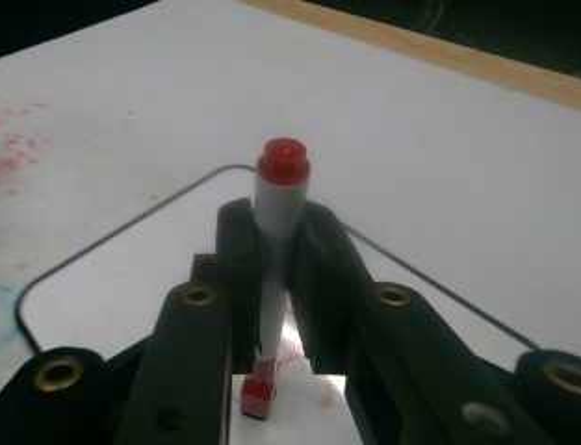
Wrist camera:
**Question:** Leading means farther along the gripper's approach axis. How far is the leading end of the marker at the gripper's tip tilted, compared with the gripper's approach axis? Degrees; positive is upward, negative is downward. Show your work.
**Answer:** Ends: lower (260, 418); upper (288, 138)
Axis, upper to lower (right, down, forward): [-0.09, 0.84, 0.54]
Fingers: [-0.13, -0.31, 0.94]
Result: -75

